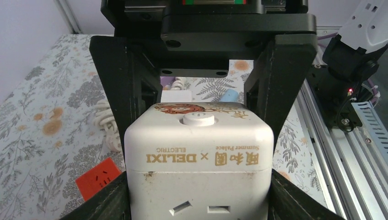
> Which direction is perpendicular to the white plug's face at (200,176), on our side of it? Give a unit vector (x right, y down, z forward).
x=0.00, y=0.22, z=-0.98
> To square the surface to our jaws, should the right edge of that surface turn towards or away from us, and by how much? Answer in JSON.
{"turn": "towards", "degrees": 1}
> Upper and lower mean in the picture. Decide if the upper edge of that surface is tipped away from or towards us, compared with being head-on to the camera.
towards
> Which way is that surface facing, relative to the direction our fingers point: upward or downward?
up
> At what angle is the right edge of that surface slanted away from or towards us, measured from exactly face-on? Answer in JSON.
{"direction": "away", "degrees": 2}
